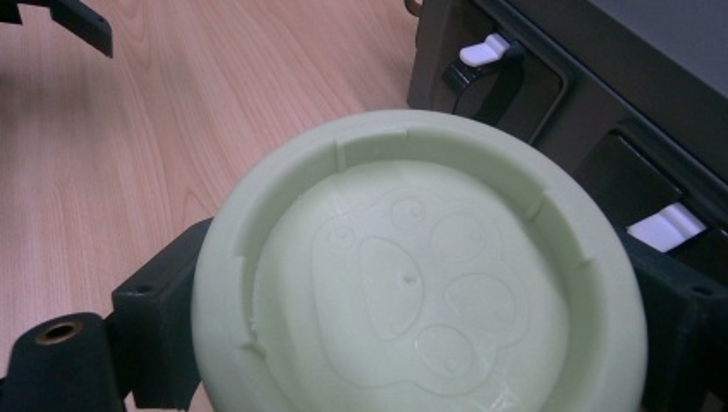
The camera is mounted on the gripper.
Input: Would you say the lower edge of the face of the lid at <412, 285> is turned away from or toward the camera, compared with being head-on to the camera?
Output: Toward.
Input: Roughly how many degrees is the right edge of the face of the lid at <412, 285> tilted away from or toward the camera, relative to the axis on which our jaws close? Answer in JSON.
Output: {"direction": "away", "degrees": 1}
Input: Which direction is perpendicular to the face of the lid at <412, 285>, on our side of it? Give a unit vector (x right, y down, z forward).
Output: [0.02, -0.50, -0.87]
